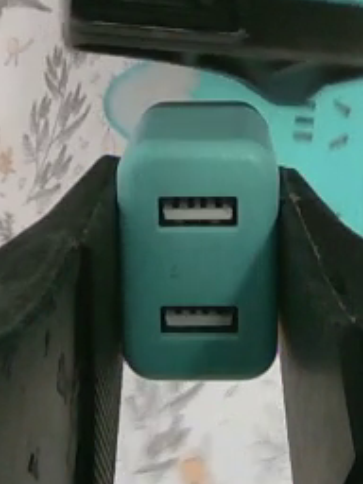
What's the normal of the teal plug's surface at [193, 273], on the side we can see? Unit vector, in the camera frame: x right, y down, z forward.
(-0.04, 0.37, -0.93)
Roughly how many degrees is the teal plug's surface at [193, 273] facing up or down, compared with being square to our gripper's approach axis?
Up by 40 degrees.
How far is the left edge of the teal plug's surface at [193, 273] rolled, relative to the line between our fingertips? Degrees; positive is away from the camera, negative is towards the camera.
0
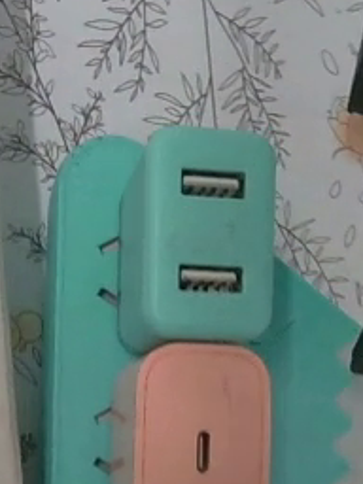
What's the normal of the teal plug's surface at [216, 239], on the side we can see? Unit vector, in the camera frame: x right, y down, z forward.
(0.25, -0.14, -0.96)
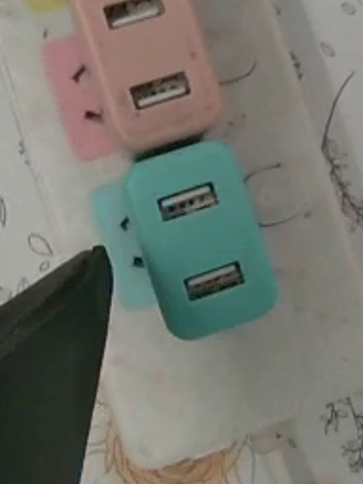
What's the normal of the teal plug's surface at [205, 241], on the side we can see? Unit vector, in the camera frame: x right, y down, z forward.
(0.07, 0.05, -1.00)
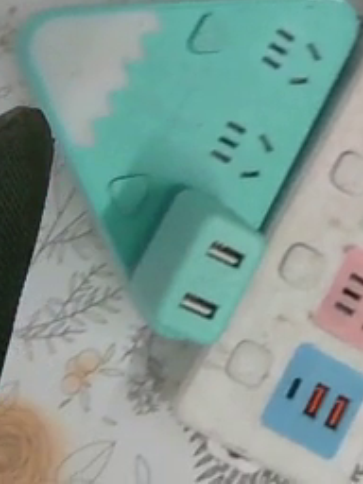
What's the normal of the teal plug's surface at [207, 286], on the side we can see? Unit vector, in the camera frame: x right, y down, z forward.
(0.25, 0.25, -0.94)
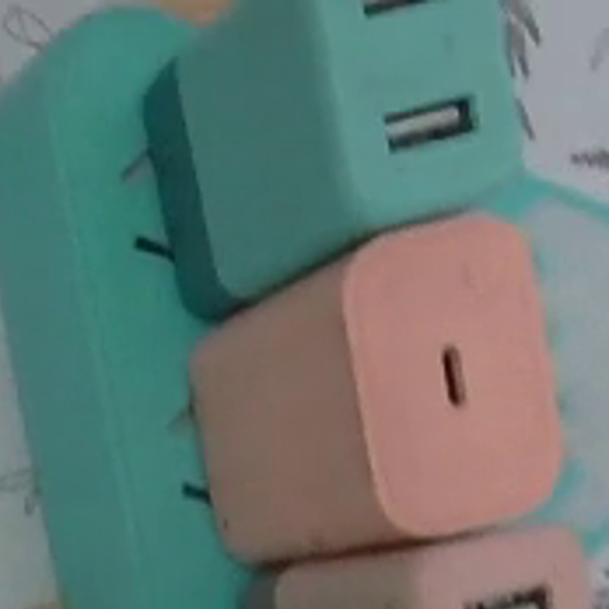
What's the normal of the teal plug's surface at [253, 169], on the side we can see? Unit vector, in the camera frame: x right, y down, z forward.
(-0.81, 0.15, -0.57)
